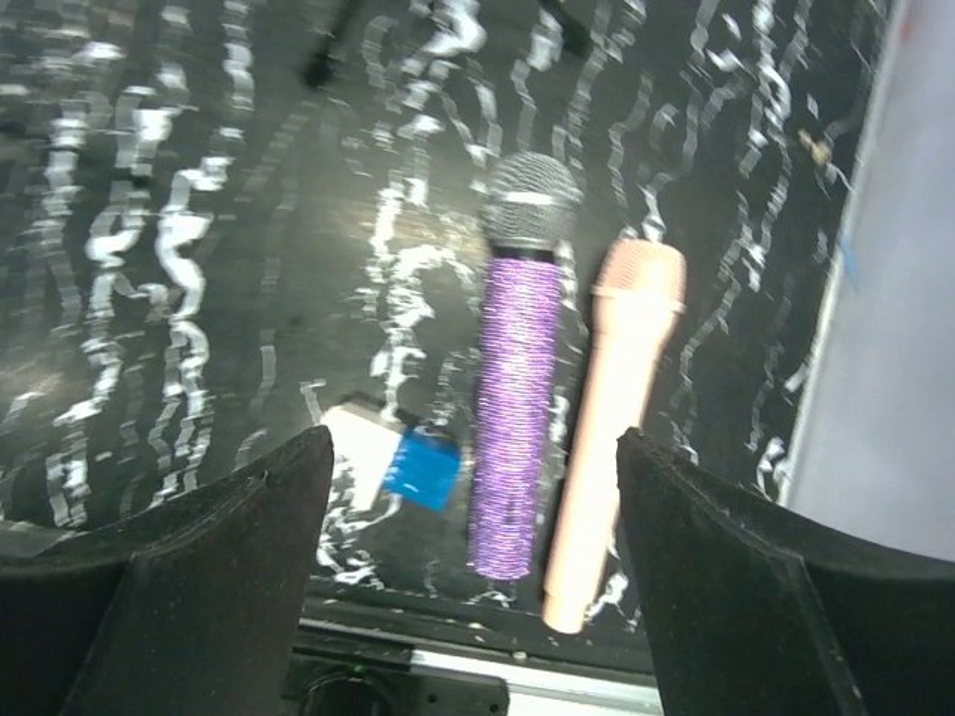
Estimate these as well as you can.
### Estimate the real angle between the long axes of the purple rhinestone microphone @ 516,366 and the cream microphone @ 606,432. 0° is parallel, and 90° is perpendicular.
7 degrees

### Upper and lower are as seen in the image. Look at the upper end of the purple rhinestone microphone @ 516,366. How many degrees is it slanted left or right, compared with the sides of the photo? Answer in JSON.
{"direction": "right", "degrees": 5}

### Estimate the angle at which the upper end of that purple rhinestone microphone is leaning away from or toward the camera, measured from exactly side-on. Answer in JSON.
{"direction": "toward", "degrees": 9}

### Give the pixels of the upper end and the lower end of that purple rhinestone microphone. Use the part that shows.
535,153 and 497,579

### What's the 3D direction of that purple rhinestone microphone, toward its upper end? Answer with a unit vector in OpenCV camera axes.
x=0.08, y=-0.99, z=-0.12

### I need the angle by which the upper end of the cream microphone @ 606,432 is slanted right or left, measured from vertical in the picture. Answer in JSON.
{"direction": "right", "degrees": 14}

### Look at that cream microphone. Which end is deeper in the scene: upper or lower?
the lower end

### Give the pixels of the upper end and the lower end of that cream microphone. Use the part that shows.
654,242 and 556,629

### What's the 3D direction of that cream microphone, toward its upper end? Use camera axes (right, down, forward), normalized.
x=0.20, y=-0.97, z=-0.15

